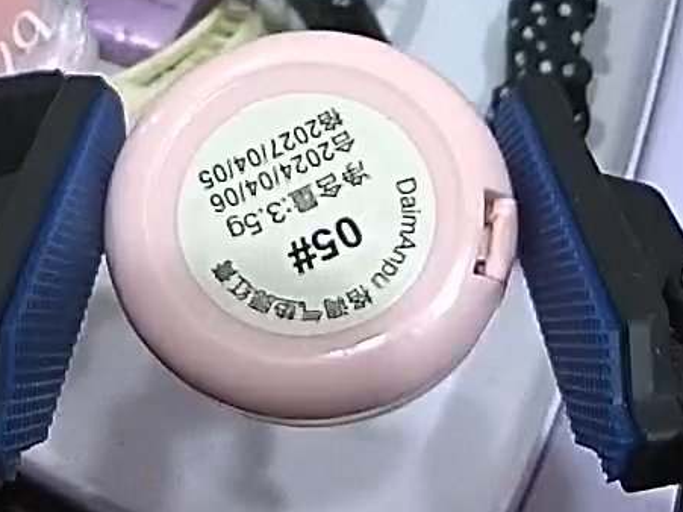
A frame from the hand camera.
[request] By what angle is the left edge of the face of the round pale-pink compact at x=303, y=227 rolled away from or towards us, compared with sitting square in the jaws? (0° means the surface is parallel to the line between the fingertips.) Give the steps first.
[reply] Normal (right, down, forward): [-0.08, -0.21, -0.98]
Line between the fingertips: [1.00, 0.00, 0.03]
Result: away by 6°
